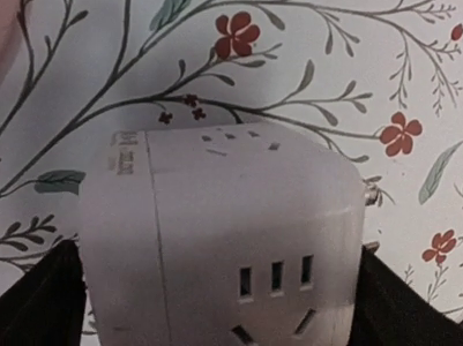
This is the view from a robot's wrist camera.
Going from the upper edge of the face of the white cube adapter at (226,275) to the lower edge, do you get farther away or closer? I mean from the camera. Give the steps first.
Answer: Normal (right, down, forward): (0.20, 0.28, -0.94)
Result: farther away
